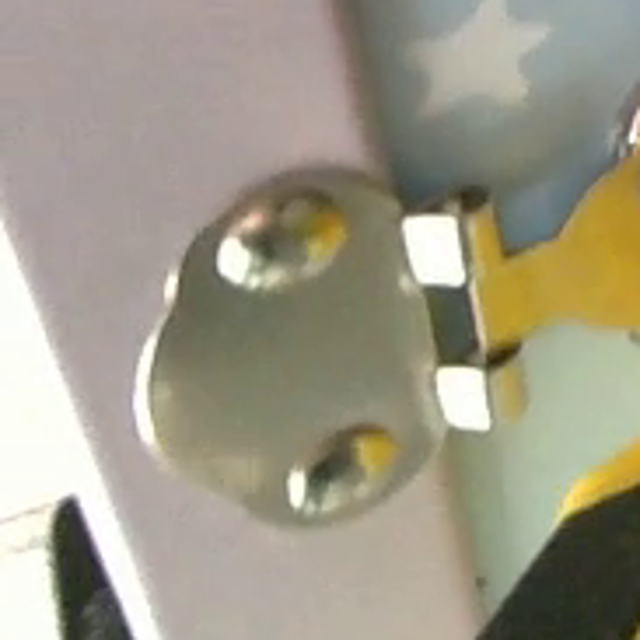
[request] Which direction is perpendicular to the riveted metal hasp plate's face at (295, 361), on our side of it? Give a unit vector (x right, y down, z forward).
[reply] x=0.20, y=0.57, z=-0.80
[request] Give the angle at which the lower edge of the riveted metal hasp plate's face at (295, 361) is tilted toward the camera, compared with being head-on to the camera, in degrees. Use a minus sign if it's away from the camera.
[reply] -37
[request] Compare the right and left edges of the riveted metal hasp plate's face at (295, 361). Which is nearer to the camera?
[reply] Left
